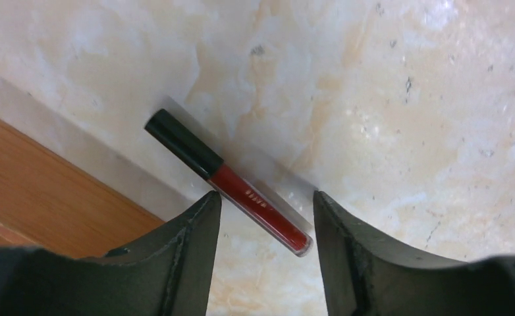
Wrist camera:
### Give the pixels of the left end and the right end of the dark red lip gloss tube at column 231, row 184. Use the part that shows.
column 152, row 116 and column 308, row 251

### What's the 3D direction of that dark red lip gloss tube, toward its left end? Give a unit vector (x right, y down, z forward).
[-0.73, -0.66, -0.19]

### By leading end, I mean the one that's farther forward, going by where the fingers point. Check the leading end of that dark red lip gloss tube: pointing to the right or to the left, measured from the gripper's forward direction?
to the left

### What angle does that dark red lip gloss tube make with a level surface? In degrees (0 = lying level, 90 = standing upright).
1°

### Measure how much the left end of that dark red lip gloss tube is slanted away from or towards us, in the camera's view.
towards us by 12°

